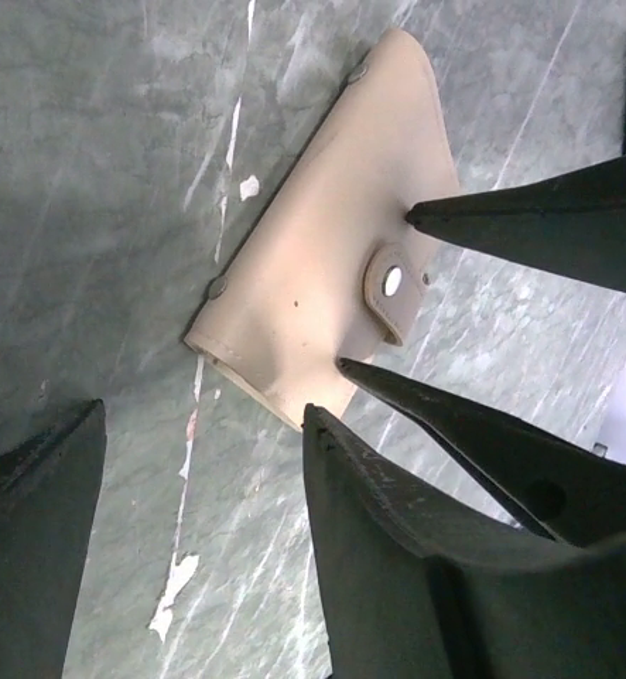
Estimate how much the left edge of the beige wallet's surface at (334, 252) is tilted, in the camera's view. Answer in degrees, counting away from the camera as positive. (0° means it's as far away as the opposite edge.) -48
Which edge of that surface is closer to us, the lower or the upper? Upper
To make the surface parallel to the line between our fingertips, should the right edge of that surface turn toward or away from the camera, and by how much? Turn it 38° toward the camera
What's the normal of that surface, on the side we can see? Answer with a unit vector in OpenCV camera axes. (0.71, 0.29, -0.64)
